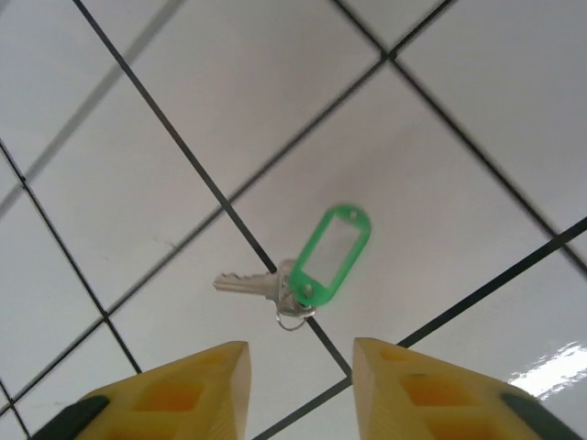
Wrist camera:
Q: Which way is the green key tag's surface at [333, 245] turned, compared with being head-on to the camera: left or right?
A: Left
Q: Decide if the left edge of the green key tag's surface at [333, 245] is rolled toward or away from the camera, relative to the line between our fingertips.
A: Away
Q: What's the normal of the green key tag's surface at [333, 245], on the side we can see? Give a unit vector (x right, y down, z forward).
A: x=-0.32, y=0.02, z=-0.95
